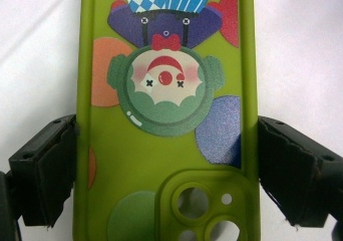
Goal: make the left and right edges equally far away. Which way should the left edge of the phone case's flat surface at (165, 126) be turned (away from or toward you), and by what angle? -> Turn it 6° away from me
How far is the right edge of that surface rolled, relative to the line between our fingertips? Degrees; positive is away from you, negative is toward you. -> 0
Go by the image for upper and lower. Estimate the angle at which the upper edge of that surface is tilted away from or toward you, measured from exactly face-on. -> 4° away from me
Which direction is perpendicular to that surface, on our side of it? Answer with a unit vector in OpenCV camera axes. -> (0.13, -0.10, -0.99)
